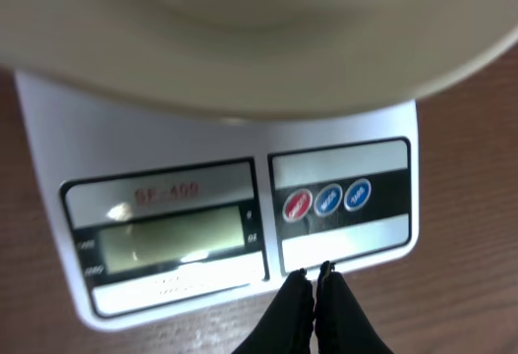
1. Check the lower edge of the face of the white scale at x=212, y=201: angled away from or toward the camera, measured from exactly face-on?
away from the camera
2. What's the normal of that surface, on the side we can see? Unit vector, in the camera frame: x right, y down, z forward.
(0.16, 0.18, -0.97)
